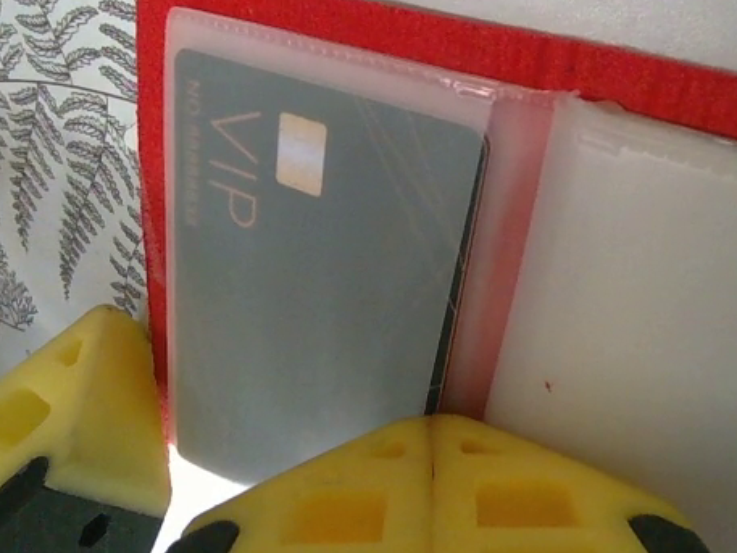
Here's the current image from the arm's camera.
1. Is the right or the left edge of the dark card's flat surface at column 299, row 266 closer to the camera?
right
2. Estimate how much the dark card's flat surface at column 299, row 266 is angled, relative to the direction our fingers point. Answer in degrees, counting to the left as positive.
30
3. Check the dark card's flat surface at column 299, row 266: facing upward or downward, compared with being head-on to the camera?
down
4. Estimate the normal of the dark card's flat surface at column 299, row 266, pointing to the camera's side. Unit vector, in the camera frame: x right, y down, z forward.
[-0.56, 0.36, -0.75]
